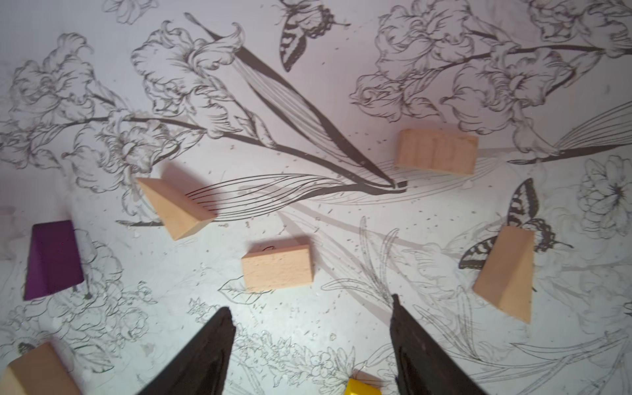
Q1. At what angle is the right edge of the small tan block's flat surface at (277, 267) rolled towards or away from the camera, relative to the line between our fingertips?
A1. 4° towards.

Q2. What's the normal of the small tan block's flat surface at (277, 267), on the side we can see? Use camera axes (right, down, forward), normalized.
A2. x=-0.05, y=0.05, z=-1.00

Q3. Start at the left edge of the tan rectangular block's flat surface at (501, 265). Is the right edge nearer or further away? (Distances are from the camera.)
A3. Nearer.

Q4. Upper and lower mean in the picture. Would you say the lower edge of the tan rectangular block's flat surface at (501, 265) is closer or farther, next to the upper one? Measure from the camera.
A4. Closer.

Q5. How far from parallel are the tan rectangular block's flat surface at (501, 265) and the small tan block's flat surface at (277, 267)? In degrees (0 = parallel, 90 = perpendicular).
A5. 88°.

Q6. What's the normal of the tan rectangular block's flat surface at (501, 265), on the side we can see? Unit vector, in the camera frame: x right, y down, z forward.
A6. x=-0.91, y=-0.42, z=-0.01

